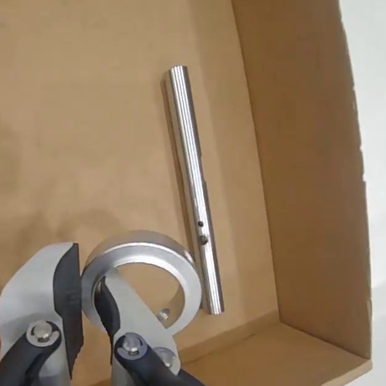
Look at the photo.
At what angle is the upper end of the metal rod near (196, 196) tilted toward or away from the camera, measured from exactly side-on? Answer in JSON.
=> {"direction": "toward", "degrees": 3}
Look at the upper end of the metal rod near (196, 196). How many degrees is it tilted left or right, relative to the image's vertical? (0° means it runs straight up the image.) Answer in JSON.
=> {"direction": "left", "degrees": 10}
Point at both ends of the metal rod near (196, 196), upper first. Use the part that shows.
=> (173, 67) and (215, 314)
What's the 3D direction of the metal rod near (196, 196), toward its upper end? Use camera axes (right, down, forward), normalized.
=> [-0.20, -0.98, -0.03]
